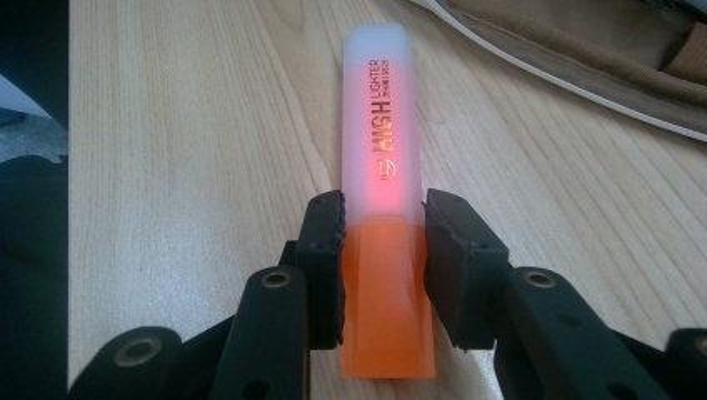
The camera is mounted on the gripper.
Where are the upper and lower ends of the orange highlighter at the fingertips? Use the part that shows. x=379, y=24 and x=387, y=377
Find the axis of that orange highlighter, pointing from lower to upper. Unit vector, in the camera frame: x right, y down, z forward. [0.01, -0.92, 0.38]
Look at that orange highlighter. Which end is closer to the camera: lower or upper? The lower end.
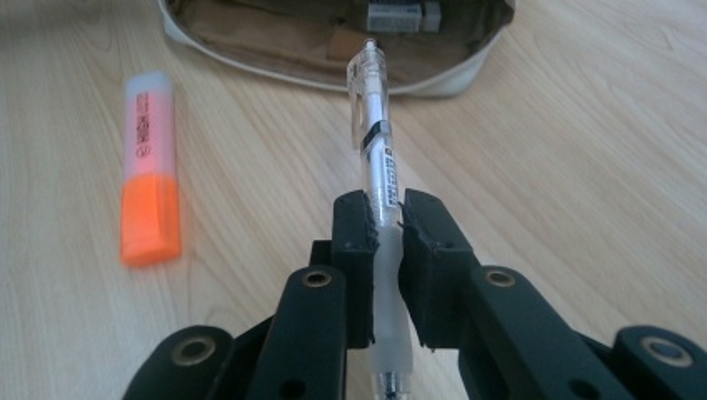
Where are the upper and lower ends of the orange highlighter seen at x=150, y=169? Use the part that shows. x=149, y=70 and x=151, y=265
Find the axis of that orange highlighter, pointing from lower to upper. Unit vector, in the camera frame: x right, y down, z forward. [-0.28, -0.83, 0.48]
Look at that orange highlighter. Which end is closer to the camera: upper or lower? The lower end.
